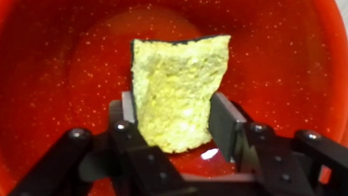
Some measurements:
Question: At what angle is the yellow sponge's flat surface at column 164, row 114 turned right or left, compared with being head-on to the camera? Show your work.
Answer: Normal (right, down, forward): [0.29, 0.36, -0.89]
Result: 17° right

